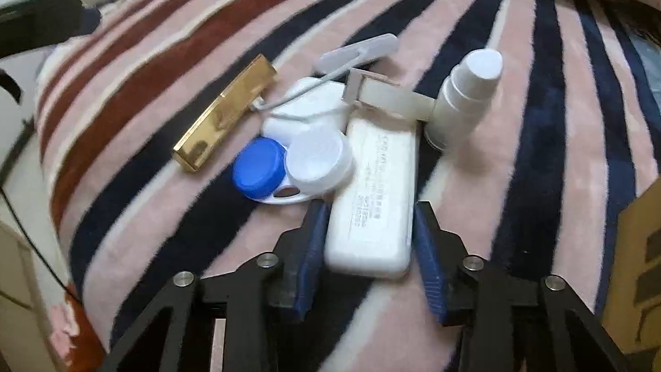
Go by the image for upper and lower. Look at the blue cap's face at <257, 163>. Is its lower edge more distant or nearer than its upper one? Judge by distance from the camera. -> Nearer.
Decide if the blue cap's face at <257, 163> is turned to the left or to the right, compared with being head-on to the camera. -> To the left.
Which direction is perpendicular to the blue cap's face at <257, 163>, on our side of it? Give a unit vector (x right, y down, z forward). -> [-0.35, -0.46, -0.82]
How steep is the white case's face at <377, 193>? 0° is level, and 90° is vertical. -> 3 degrees.
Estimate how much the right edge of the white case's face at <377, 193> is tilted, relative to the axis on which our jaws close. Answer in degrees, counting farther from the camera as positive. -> 0
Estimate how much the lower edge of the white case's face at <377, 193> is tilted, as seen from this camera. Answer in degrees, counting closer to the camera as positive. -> 24
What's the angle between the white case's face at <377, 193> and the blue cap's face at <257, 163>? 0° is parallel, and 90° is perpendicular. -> 15 degrees.
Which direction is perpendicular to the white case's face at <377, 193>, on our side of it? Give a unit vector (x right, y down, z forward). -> [-0.10, -0.44, -0.89]
